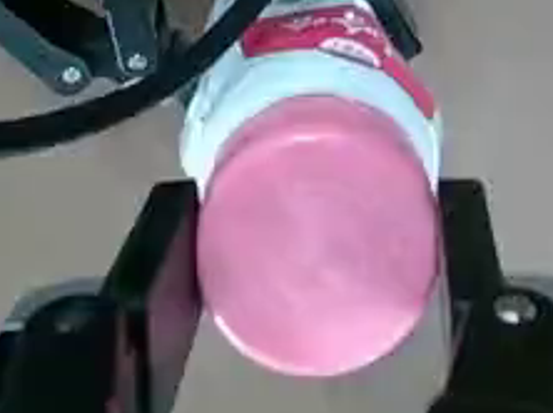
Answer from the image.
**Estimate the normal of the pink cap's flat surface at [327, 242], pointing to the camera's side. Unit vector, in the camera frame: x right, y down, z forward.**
x=0.01, y=0.17, z=-0.99

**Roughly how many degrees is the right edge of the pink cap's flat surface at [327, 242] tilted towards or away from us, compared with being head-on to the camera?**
3° away

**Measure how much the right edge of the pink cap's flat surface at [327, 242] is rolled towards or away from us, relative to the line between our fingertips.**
6° away

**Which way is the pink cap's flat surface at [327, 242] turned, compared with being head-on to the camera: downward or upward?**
Down

